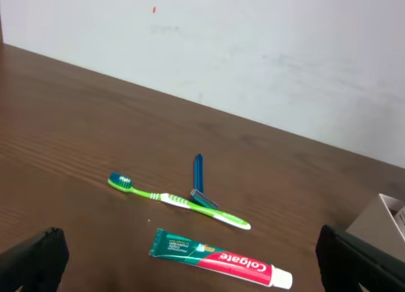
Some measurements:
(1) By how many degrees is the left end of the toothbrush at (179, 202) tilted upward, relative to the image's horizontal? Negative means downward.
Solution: 17
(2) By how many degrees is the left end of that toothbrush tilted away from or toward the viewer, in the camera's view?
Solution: 0 degrees
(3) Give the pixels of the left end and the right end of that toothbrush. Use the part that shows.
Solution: (107, 181) and (251, 224)
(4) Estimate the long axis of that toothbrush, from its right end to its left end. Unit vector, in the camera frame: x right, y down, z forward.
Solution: x=-0.96, y=-0.28, z=-0.02
